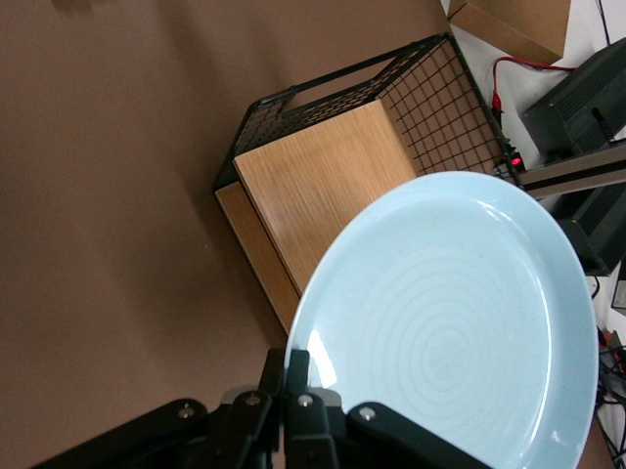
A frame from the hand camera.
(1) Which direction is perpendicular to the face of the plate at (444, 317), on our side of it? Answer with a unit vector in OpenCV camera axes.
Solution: (0.31, 0.00, -0.95)
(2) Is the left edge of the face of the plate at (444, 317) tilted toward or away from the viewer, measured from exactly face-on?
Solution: toward the viewer
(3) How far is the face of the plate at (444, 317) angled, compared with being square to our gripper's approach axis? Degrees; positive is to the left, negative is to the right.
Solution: -18
